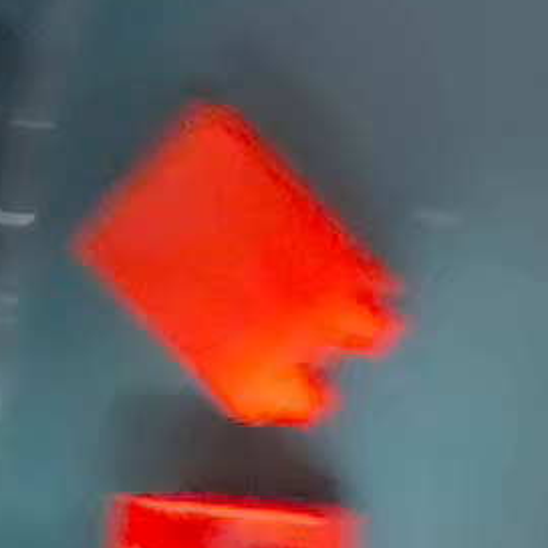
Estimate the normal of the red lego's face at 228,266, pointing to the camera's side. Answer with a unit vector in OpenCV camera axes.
(-0.35, -0.09, -0.93)

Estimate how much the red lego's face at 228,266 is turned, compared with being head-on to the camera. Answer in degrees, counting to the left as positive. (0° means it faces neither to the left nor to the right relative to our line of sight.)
22

